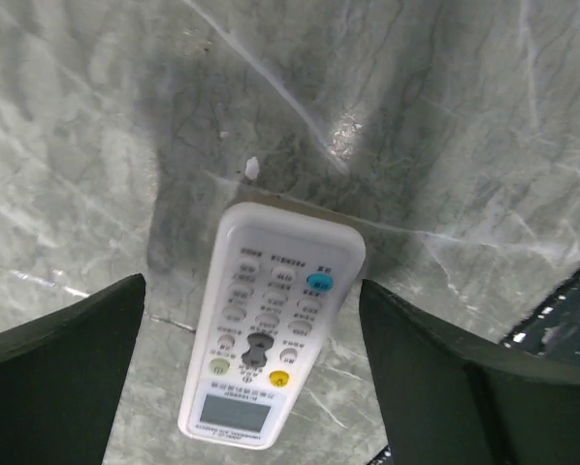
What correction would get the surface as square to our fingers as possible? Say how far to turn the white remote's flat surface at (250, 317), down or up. turn it 18 deg down
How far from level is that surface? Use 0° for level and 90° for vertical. 1 deg
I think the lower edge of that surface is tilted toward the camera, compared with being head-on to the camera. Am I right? no
